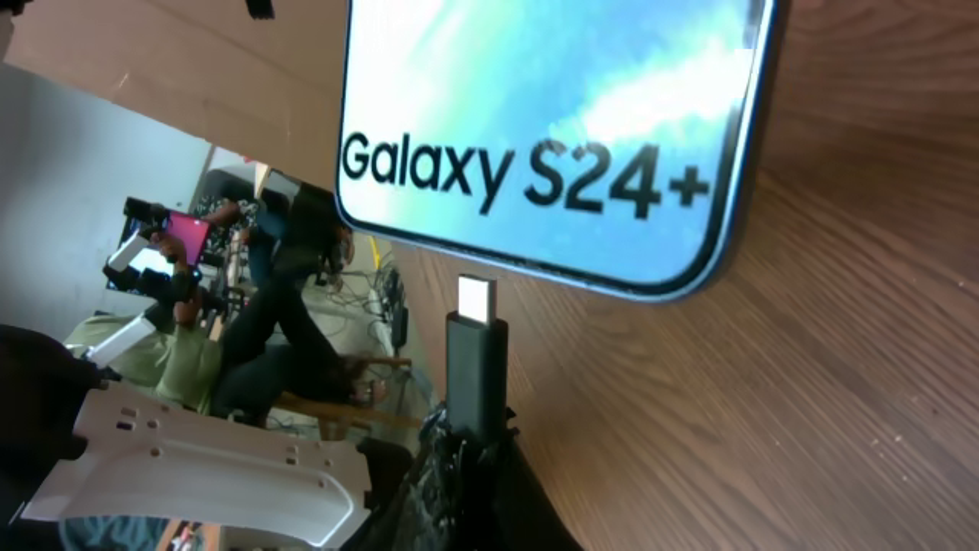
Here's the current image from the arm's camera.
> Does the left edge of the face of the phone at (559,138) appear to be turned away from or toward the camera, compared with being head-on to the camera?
Away
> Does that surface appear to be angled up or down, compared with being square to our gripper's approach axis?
Up
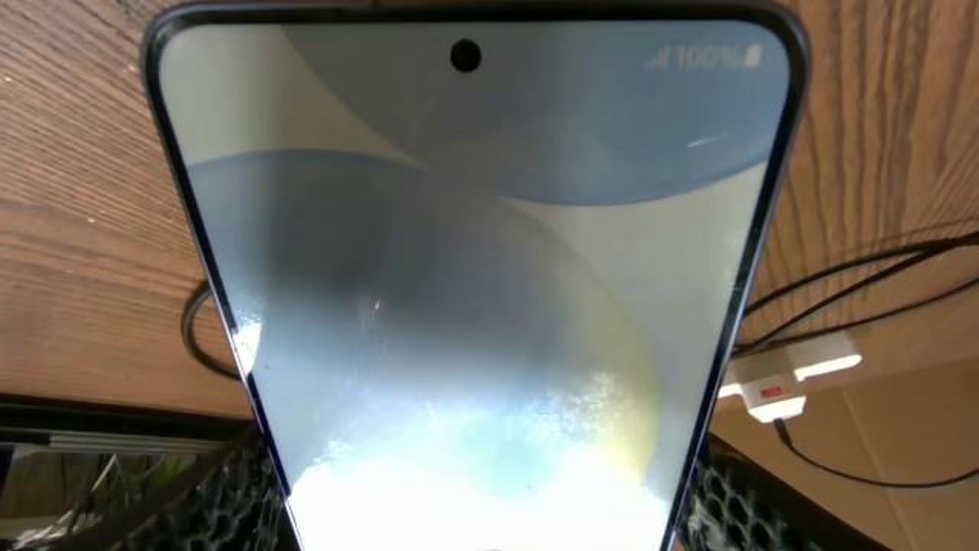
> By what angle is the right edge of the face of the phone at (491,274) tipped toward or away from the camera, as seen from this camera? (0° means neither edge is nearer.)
Toward by 2°
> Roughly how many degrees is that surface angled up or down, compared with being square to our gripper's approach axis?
Down by 3°
